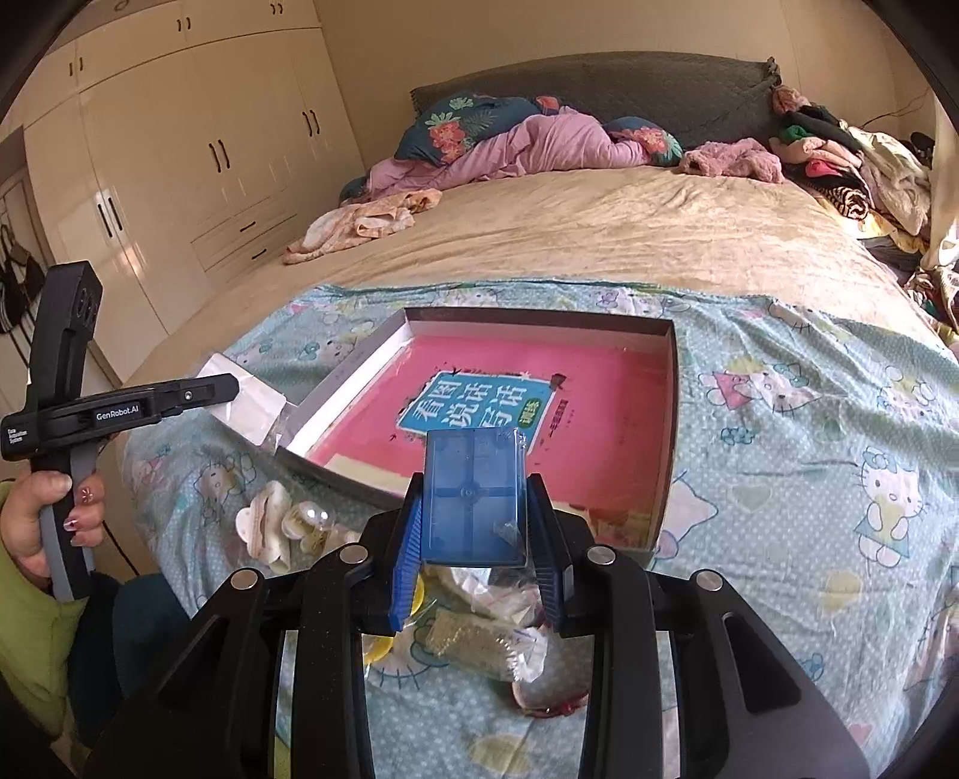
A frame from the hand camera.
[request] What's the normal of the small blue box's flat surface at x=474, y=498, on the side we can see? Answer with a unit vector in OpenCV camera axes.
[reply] (-0.16, -0.41, -0.90)
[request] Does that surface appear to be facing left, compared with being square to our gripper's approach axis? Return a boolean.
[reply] True
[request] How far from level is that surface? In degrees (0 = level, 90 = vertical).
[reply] 25 degrees.
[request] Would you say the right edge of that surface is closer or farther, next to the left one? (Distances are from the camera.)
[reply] Closer.
